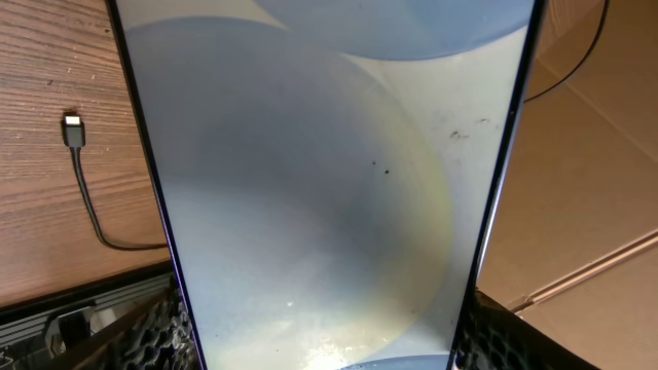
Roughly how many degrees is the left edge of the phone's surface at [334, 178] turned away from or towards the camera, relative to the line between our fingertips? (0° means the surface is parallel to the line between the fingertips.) 1° away from the camera
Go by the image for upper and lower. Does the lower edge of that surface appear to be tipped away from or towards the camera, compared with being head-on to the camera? away from the camera
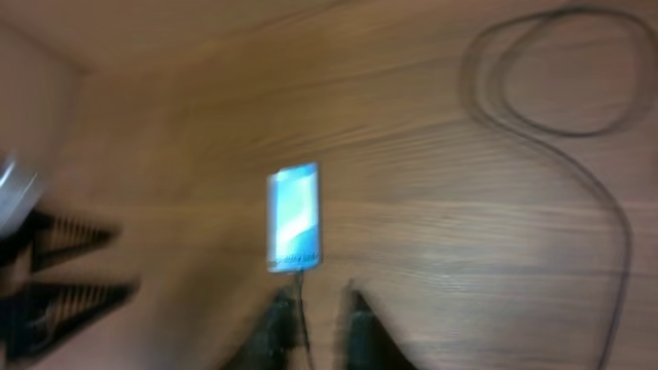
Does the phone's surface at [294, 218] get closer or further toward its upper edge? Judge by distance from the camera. further
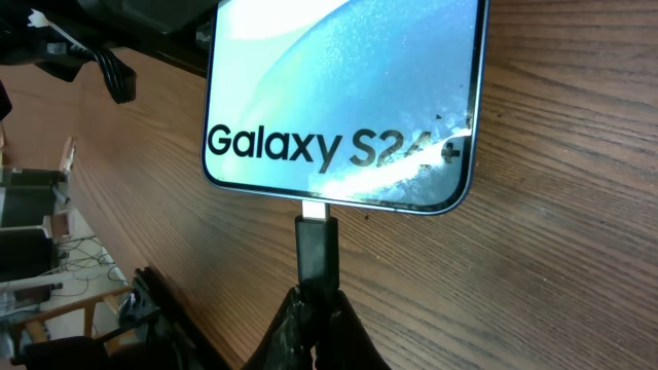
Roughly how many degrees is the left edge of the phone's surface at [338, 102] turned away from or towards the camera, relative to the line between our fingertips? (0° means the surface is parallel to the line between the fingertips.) 24° away from the camera
